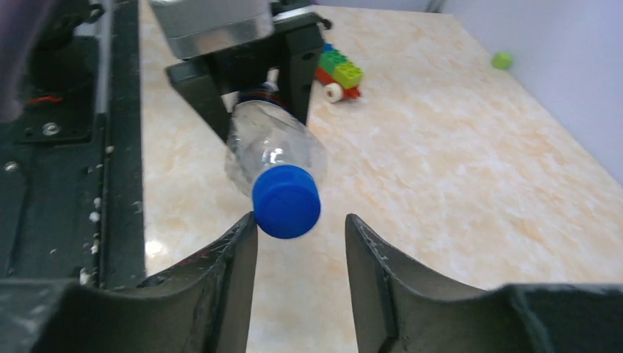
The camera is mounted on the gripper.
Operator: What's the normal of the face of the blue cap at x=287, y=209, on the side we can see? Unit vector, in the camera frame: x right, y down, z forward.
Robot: x=0.23, y=0.38, z=-0.90
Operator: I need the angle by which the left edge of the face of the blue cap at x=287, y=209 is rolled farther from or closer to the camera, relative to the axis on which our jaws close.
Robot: 13 deg closer
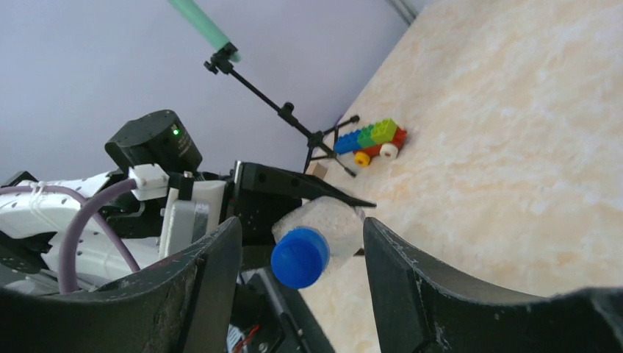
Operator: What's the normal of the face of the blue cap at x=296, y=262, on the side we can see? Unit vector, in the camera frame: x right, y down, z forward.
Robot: x=-0.16, y=0.00, z=-0.99
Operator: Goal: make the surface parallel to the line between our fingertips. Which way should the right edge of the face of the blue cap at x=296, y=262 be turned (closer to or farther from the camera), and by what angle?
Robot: turn it 10 deg farther from the camera
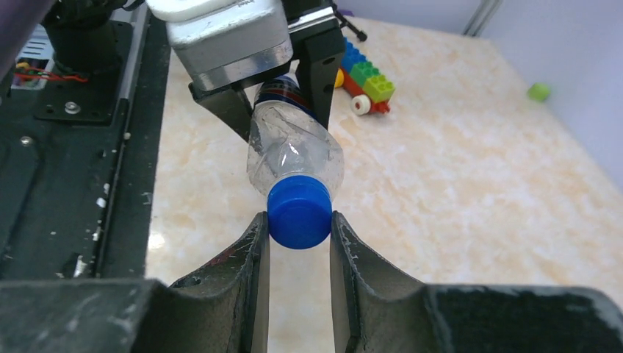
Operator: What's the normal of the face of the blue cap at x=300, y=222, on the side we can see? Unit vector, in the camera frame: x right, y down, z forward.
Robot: x=0.05, y=0.40, z=-0.91
